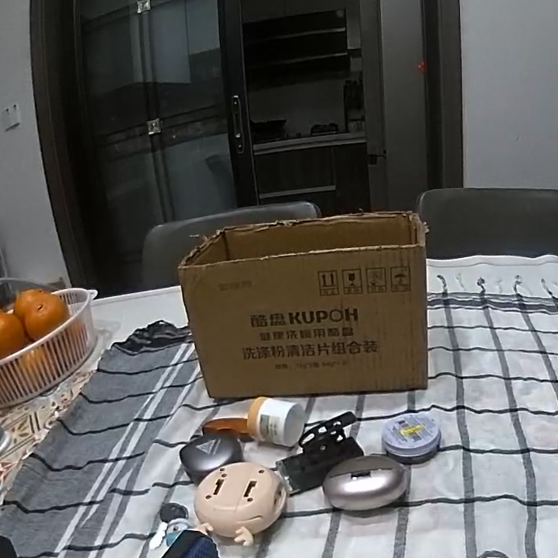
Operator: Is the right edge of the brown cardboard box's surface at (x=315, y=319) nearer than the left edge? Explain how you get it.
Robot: Normal (right, down, forward): x=-0.22, y=0.37, z=-0.90
Result: yes
